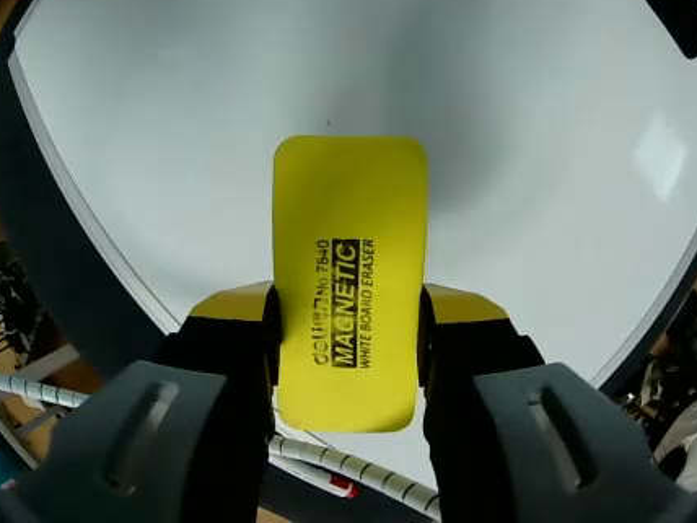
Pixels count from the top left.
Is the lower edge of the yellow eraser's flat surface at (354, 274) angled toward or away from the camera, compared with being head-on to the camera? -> away
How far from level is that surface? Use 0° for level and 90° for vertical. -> 8 degrees
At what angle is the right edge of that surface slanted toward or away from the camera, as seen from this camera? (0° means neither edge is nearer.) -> away by 1 degree
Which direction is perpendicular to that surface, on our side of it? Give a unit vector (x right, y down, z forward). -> x=0.01, y=0.16, z=-0.99
